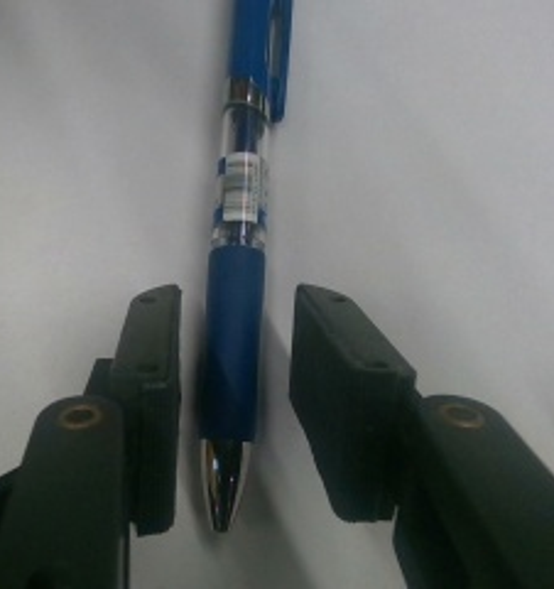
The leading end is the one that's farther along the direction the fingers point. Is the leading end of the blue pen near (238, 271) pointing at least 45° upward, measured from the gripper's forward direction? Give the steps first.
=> Ends: upper (256, 0); lower (220, 531)
Axis, lower to upper (right, down, forward): (0.04, -0.96, 0.29)
Fingers: (-0.18, -0.31, 0.93)
Result: yes
